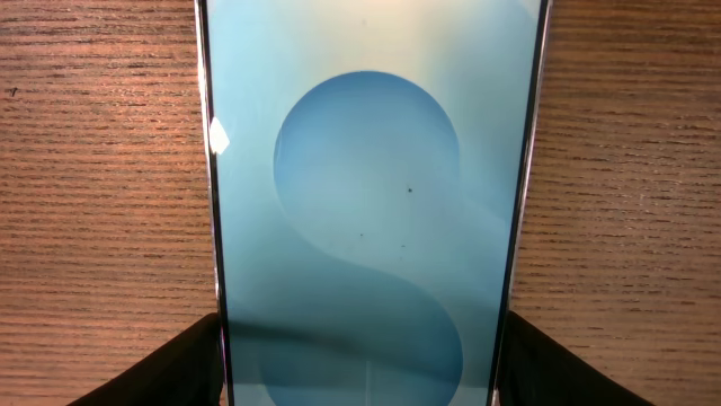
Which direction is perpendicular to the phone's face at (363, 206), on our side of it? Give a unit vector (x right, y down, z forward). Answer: x=-0.03, y=0.22, z=-0.97
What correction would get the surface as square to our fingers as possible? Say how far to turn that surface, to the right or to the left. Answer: Turn it to the right by 1°.
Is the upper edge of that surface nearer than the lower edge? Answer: Yes.
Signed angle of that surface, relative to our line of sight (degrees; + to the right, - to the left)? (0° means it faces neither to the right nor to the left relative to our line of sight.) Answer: -1
